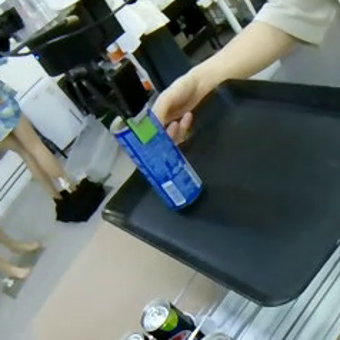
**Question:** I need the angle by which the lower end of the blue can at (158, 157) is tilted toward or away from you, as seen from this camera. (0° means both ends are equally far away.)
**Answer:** 33° away

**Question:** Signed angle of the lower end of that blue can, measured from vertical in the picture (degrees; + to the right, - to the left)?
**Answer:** 35

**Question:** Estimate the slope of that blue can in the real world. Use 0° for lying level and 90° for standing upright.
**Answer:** 82°

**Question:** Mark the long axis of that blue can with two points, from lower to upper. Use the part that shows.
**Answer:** (191, 203) and (126, 110)

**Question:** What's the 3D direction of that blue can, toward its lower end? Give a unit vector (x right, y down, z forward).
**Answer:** (0.48, 0.67, 0.56)

